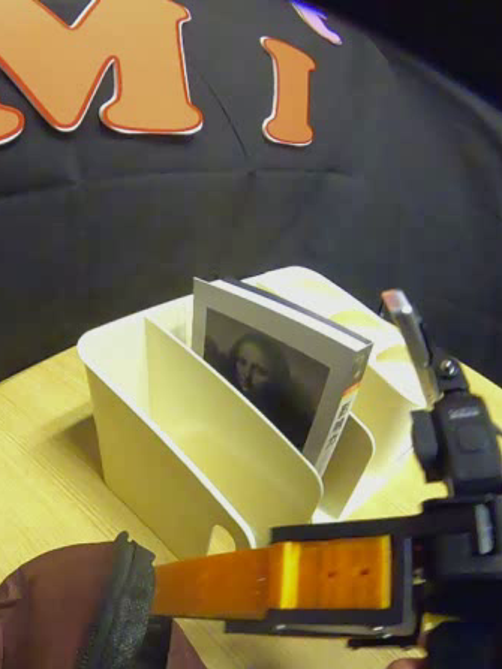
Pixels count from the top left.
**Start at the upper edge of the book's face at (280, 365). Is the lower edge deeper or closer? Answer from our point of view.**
Deeper

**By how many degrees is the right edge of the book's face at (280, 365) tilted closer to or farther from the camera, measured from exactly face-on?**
39° closer

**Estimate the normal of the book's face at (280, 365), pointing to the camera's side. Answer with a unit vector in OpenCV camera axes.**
x=-0.64, y=0.23, z=-0.73

